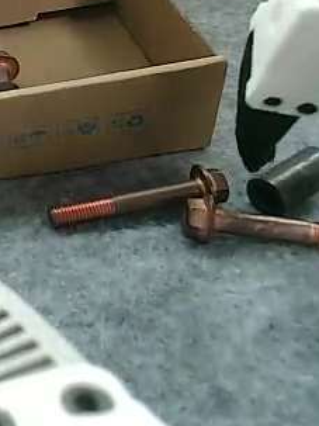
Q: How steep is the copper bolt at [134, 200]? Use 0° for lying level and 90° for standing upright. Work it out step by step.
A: Ends: right [226, 179]; left [50, 220]
Axis, left to right (right, down, forward): (0.92, -0.26, 0.28)
Up: (0.13, -0.67, -0.73)
Result: 5°
